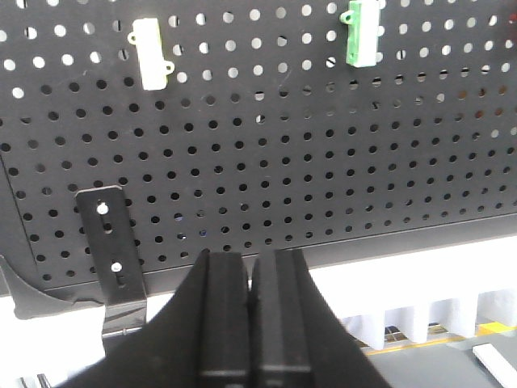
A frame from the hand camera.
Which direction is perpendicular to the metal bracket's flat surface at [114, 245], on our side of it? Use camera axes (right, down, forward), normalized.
(0.19, 0.38, -0.90)
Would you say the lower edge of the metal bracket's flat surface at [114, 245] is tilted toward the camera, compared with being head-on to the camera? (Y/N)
N
